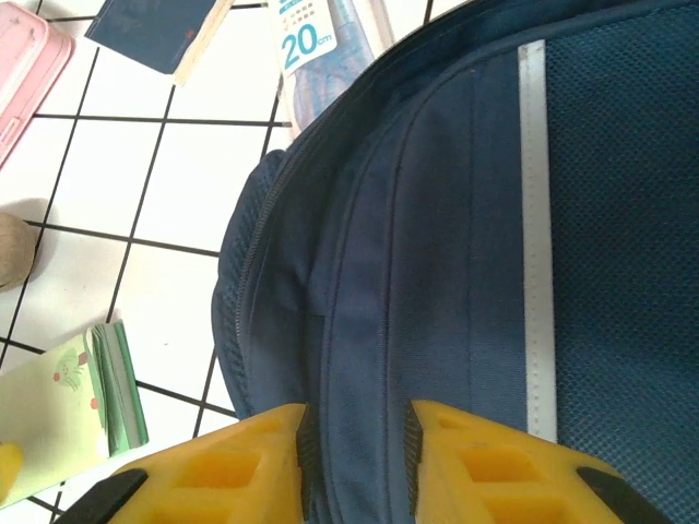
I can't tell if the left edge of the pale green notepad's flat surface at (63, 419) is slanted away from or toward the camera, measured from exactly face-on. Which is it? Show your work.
Normal (right, down, forward): (-0.36, -0.14, -0.92)
Result: away
